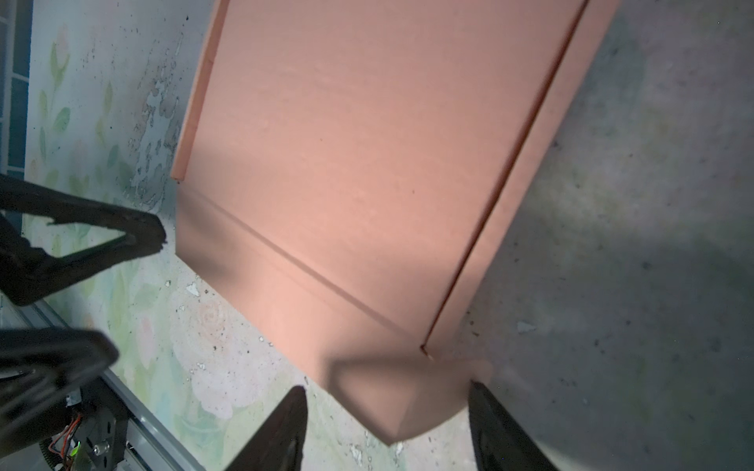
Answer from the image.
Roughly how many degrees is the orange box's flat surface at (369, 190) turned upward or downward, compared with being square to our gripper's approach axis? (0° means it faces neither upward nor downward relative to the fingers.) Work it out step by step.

Normal (right, down, forward): (-0.46, -0.01, -0.89)
Fingers: (0.01, -0.42, 0.91)
Result: 25 degrees up

